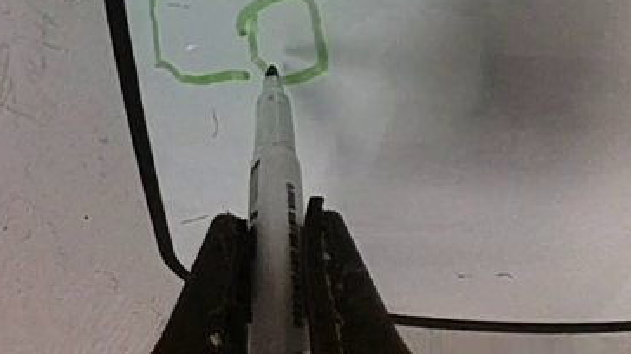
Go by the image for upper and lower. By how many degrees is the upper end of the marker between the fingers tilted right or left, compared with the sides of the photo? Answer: Left by 1 deg.
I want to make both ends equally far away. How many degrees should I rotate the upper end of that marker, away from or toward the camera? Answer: Turn it toward the camera by 56 deg.
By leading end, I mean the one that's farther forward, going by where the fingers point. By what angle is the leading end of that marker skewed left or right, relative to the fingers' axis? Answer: 0 deg.
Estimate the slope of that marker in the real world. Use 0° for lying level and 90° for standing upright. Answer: 40 deg.
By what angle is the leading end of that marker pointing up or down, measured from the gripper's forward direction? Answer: Down by 14 deg.
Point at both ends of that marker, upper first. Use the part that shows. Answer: (x=275, y=66) and (x=279, y=353)
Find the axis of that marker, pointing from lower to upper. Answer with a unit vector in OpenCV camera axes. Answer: [-0.07, -0.57, 0.82]
